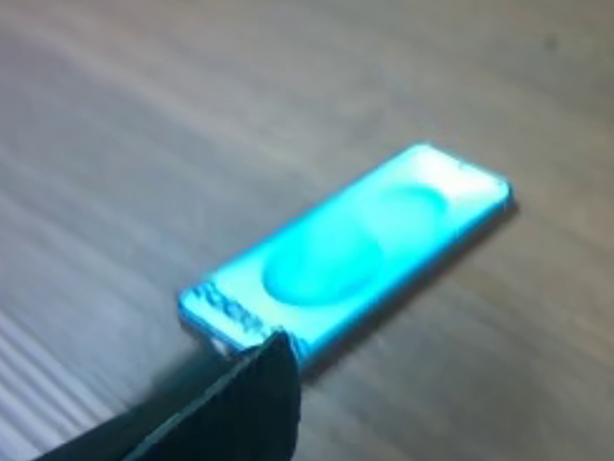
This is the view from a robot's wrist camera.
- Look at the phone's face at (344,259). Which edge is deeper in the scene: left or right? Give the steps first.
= Normal (right, down, forward): (-0.14, -0.76, -0.63)
Result: The left edge.
